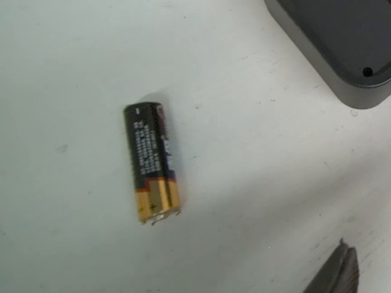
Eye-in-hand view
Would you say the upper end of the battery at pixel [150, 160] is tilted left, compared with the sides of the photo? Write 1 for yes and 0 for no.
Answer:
1
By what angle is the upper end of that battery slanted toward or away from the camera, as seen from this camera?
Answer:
Away by 14 degrees.
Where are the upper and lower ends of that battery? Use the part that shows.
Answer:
[141, 102] and [159, 219]
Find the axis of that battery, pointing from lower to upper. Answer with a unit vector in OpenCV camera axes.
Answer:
x=-0.20, y=-0.95, z=0.24
